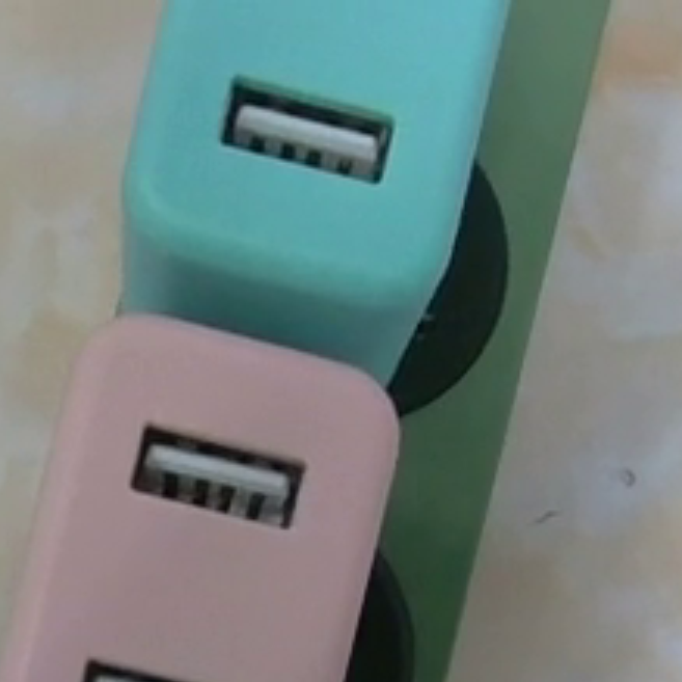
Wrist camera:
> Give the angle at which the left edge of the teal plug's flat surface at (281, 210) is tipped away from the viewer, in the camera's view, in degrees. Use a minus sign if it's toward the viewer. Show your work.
Normal (right, down, forward): x=0.10, y=-0.29, z=-0.95
Result: -3
